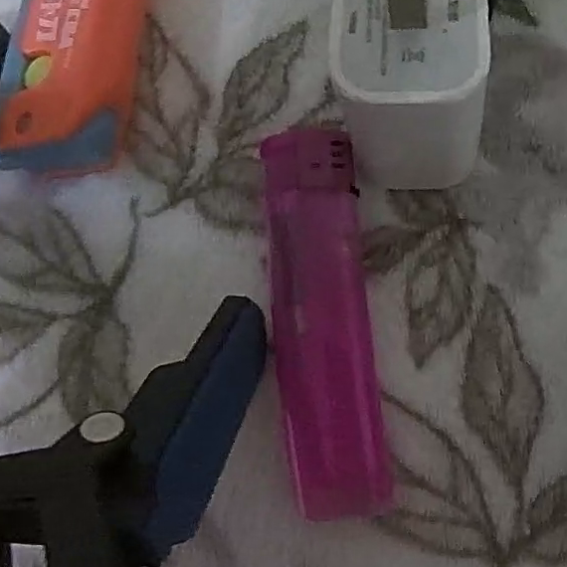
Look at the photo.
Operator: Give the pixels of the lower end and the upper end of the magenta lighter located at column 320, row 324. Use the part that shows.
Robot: column 342, row 519 and column 308, row 126
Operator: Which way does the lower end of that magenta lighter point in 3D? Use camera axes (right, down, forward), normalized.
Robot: (0.05, 0.98, -0.20)
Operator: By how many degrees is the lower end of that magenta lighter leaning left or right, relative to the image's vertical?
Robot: Right by 5°.
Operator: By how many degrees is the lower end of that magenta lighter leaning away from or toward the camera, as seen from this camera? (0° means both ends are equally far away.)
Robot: Toward the camera by 9°.
